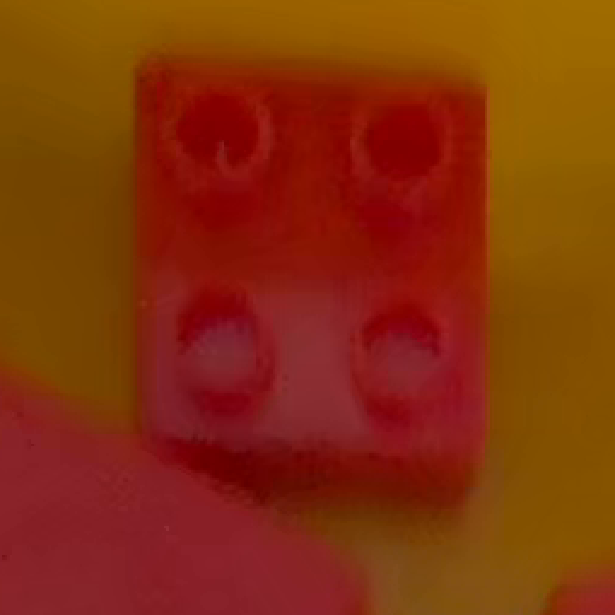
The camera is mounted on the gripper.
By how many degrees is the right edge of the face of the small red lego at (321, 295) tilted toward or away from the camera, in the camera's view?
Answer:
2° toward the camera
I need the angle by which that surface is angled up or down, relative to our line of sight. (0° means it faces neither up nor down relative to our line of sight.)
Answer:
20° up
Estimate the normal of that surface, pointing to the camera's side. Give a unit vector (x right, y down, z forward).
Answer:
(-0.04, -0.34, -0.94)
